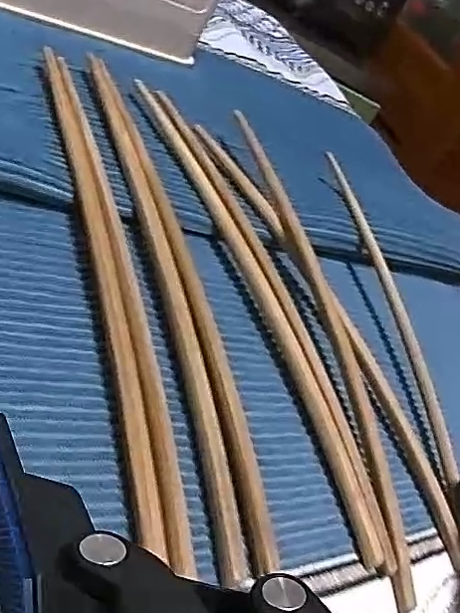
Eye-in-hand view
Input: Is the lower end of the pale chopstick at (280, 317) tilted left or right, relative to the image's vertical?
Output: right
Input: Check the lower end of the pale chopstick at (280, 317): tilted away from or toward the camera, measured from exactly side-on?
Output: toward the camera
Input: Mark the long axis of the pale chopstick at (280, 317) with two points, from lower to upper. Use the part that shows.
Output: (378, 569) and (141, 81)
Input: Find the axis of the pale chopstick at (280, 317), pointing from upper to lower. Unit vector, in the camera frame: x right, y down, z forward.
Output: (0.42, 0.83, -0.37)
